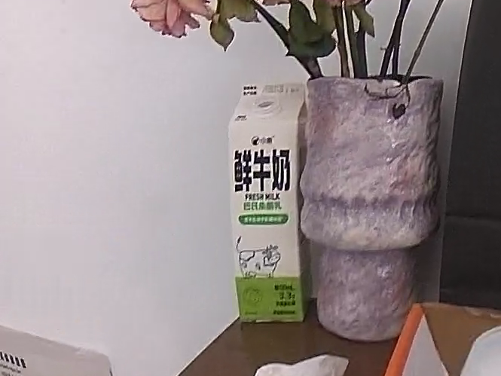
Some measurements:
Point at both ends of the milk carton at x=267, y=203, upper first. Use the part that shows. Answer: x=269, y=83 and x=275, y=322
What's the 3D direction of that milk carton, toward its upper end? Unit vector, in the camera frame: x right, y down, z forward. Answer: (-0.05, -0.98, -0.17)
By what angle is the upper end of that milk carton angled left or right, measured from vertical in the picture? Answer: 1 deg left.
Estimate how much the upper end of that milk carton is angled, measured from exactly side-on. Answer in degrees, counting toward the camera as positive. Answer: 12
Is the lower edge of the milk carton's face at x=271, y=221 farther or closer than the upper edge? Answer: Farther.
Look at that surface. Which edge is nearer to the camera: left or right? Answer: Right.
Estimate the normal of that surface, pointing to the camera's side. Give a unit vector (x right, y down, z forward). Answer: (-0.27, 0.19, -0.94)
